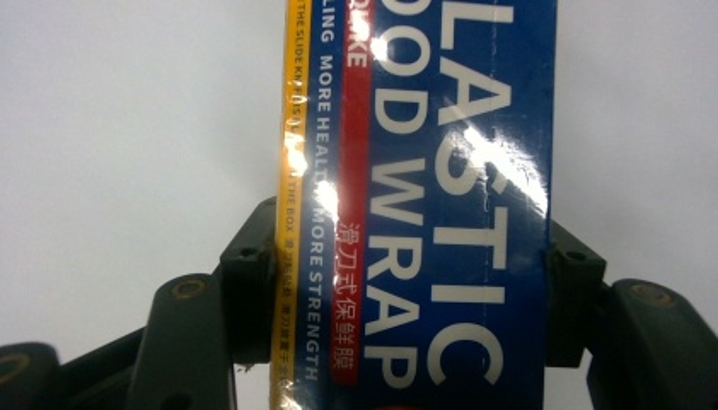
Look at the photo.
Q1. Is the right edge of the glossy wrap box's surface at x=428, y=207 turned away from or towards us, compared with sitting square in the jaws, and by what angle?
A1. 1 degree towards.

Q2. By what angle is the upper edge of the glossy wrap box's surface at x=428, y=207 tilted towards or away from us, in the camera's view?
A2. 0 degrees.

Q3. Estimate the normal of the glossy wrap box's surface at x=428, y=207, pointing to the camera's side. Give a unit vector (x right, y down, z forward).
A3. x=-0.01, y=-0.01, z=-1.00

